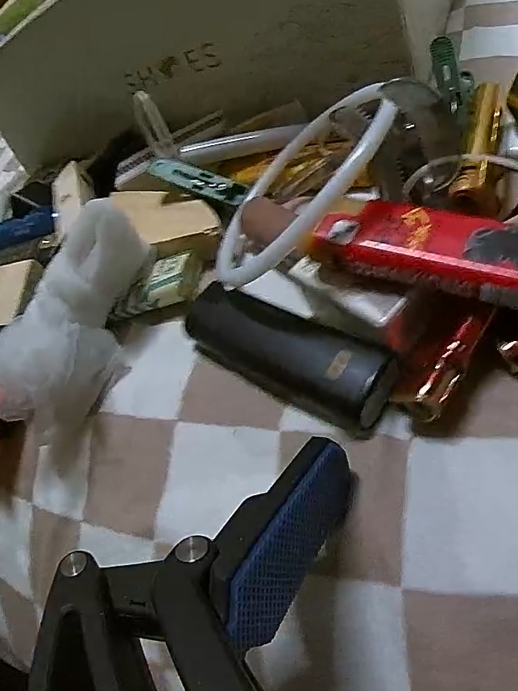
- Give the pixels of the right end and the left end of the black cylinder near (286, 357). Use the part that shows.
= (389, 403) and (187, 306)
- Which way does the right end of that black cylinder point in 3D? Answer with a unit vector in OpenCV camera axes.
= x=0.67, y=0.30, z=-0.67
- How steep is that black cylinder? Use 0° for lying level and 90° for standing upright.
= 0 degrees
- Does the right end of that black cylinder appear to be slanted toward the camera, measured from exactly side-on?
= yes
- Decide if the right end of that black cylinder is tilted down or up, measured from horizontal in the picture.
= down
